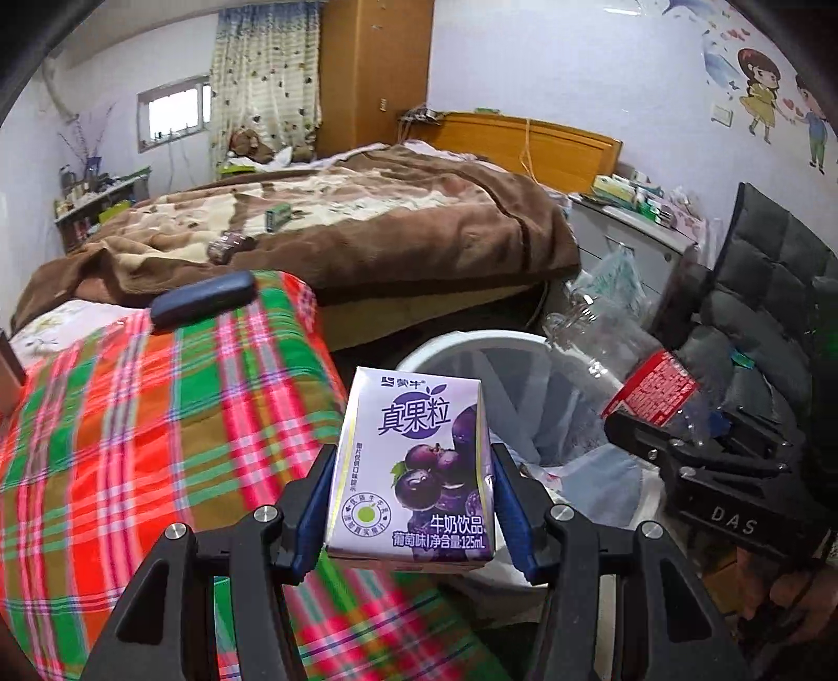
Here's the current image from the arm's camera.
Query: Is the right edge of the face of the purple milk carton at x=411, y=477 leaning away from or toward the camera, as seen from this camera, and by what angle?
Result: 5 deg away
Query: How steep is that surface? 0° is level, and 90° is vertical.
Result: 7 deg
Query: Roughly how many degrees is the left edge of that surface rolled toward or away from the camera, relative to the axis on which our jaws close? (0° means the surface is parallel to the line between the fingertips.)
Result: 5 deg toward
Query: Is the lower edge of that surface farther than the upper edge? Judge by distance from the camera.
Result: nope
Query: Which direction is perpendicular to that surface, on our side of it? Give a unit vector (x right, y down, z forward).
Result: [0.10, -0.71, -0.70]
